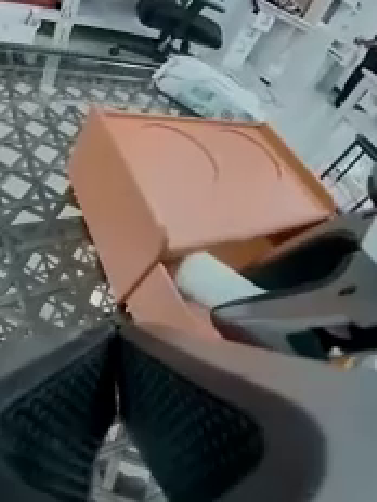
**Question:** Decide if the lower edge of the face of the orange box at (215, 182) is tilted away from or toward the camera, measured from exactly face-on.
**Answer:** Toward

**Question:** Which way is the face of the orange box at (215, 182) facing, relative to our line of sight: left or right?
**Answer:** Right

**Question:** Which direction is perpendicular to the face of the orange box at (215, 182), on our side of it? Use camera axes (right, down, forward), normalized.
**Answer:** [0.50, -0.52, -0.69]

